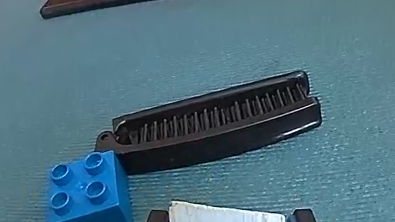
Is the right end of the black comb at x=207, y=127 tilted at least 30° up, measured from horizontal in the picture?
no

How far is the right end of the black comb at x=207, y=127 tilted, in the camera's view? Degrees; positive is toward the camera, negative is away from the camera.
5

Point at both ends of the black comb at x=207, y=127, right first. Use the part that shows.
x=317, y=96 and x=98, y=157

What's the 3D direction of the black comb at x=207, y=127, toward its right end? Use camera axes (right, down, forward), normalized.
[0.96, -0.27, -0.09]

